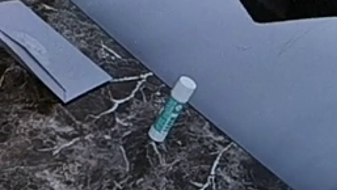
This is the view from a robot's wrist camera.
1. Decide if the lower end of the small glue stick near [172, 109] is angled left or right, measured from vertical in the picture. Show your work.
Ends: lower [154, 141]; upper [190, 78]
Result: Left
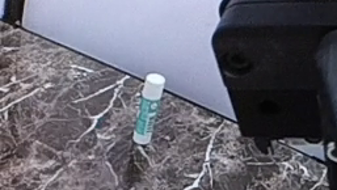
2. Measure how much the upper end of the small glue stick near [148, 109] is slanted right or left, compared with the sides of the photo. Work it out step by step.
Ends: upper [157, 73]; lower [140, 145]
Result: 13° right
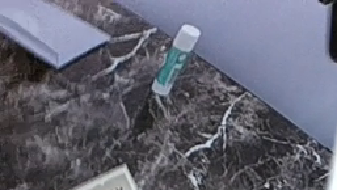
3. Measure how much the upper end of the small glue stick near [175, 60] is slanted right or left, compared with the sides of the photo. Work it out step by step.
Ends: upper [194, 26]; lower [158, 95]
Result: 28° right
